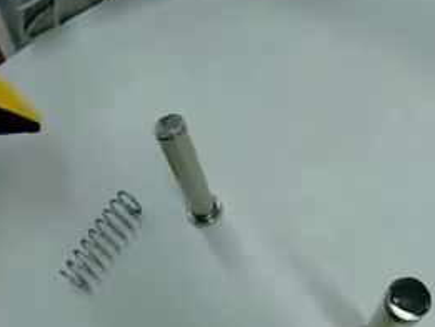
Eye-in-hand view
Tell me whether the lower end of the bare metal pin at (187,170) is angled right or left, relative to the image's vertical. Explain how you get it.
Ends: lower (210,224); upper (164,115)
Result: right
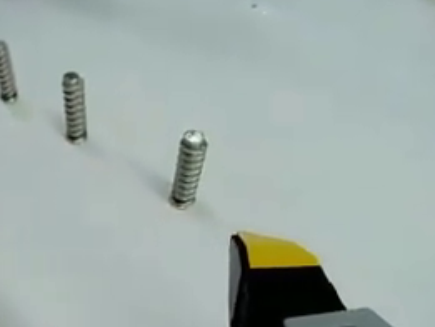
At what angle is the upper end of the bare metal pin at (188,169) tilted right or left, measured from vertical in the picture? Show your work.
Ends: upper (196,130); lower (180,208)
Result: 12 degrees right
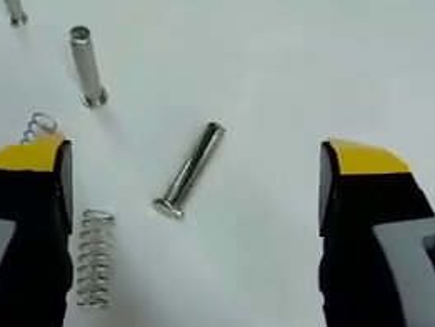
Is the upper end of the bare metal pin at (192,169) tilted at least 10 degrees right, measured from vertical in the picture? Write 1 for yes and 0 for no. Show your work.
Ends: upper (218,124); lower (164,214)
Result: 1
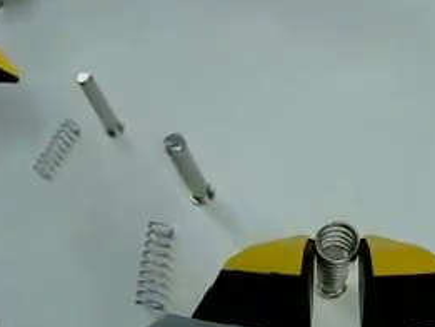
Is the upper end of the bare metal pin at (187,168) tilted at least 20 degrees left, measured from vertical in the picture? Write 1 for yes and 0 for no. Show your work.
Ends: upper (170,134); lower (206,202)
Result: 1
